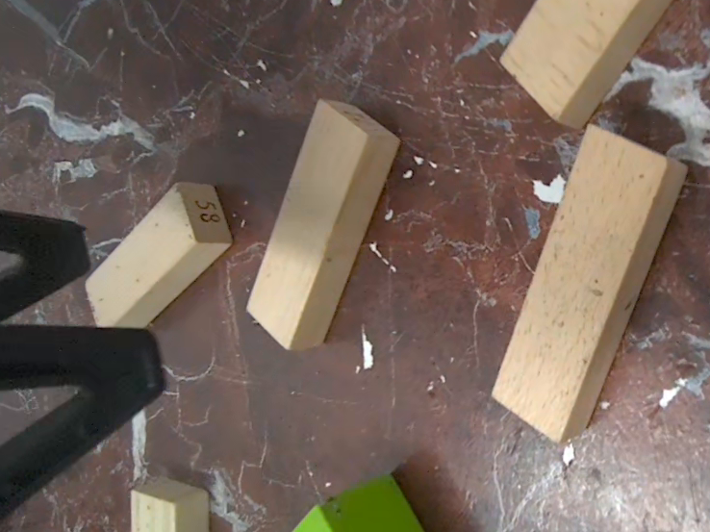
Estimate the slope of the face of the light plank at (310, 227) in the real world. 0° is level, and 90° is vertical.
1 deg
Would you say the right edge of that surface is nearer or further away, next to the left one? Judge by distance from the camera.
Nearer
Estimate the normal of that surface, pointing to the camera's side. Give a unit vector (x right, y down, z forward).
x=-0.73, y=0.04, z=-0.68
